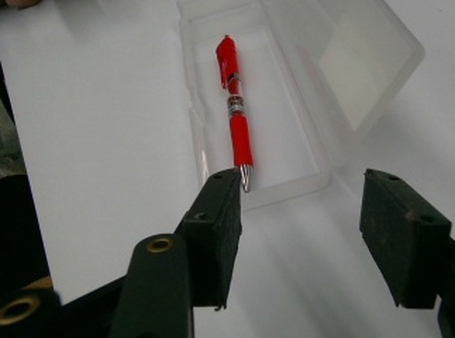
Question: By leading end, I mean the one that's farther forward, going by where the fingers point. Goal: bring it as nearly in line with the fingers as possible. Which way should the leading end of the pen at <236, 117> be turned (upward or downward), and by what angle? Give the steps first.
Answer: Ends: upper <223, 36>; lower <249, 191>
Axis, lower to upper (right, down, forward): x=-0.10, y=-0.83, z=0.54
Fingers: x=0.13, y=-0.31, z=0.94
Result: turn it down by 40°

